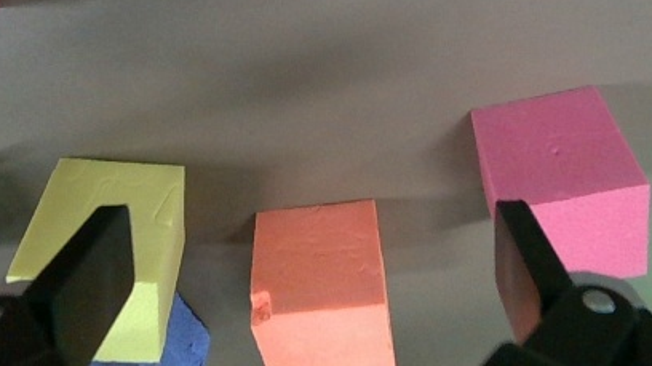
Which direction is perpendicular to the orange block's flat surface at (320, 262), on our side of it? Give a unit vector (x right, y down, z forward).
(-0.14, -0.65, -0.75)
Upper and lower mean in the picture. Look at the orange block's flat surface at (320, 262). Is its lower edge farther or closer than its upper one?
Closer
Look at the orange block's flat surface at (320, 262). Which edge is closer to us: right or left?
Right
